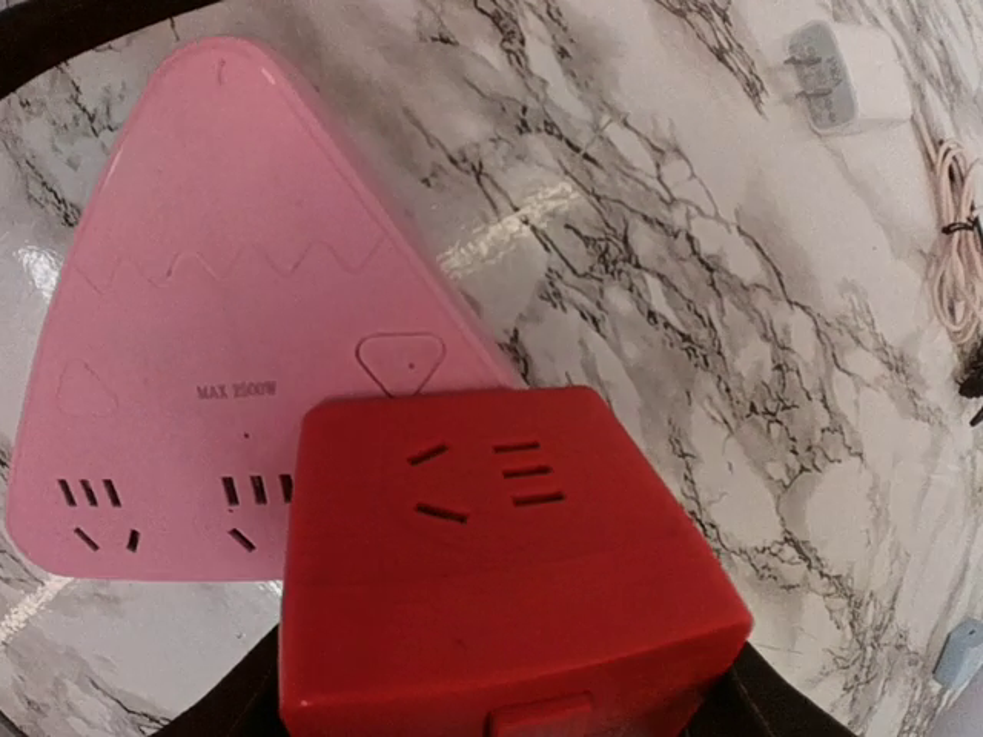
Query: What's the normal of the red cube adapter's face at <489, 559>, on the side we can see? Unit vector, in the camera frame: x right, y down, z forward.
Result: (0.05, -0.84, -0.54)
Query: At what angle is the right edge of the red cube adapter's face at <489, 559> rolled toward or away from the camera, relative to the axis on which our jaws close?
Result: Away from the camera by 3°
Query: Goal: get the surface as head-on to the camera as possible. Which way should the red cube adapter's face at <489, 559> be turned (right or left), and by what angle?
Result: Turn it left by 3°
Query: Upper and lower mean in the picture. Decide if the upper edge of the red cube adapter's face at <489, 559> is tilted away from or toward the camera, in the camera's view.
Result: Away from the camera
